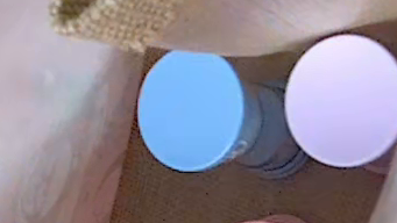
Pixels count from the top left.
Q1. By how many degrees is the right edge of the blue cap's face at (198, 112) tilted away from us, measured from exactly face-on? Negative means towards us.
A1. -16

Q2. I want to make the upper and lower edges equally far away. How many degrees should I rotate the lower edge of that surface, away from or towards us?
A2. Turn it away from us by 7 degrees

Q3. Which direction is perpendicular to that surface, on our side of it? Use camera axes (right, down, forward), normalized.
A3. [-0.28, -0.11, -0.95]

